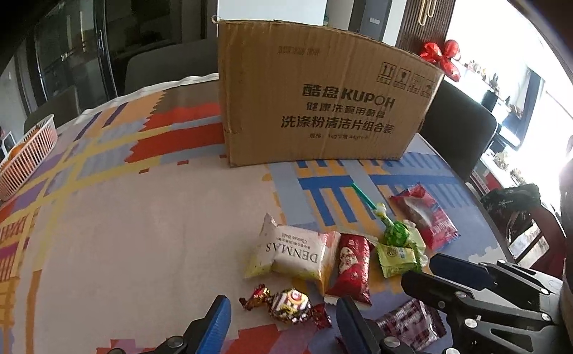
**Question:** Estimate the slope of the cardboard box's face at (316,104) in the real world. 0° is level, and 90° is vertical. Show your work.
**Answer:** Normal (right, down, forward): [0.24, 0.69, -0.68]
Up: [0.10, -0.76, -0.65]
Result: 87°

